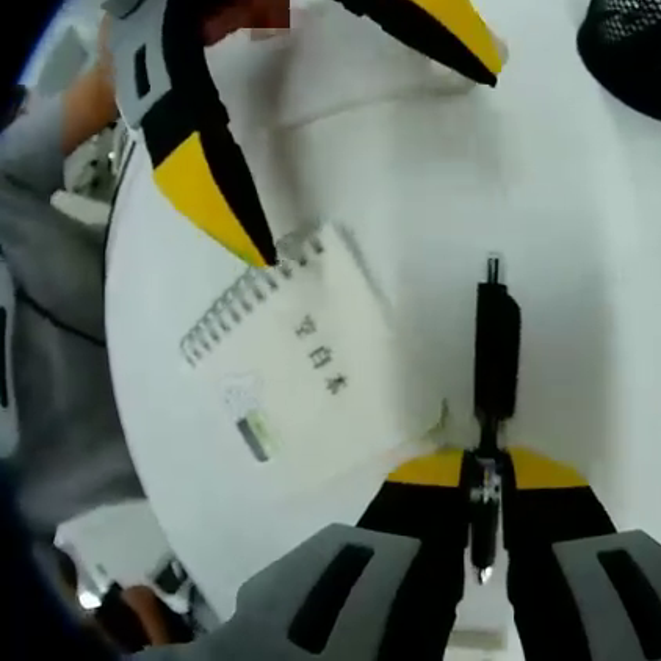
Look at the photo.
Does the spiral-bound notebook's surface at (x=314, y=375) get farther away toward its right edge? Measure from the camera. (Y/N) N
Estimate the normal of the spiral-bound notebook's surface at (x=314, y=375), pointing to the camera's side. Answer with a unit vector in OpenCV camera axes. [-0.45, 0.09, -0.89]
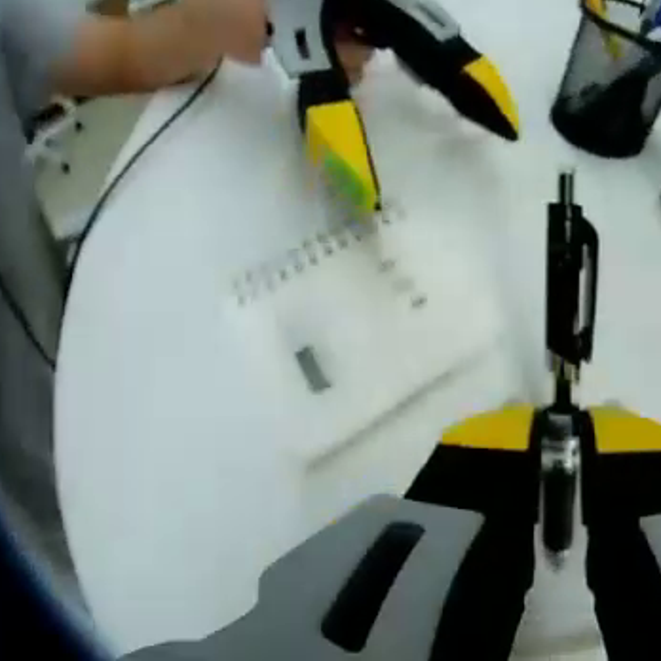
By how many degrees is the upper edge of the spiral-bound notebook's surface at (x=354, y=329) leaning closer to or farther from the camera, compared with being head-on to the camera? Farther from the camera by 25°.
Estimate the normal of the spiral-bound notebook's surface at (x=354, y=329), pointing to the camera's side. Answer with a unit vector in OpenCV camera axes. [-0.21, -0.41, -0.89]
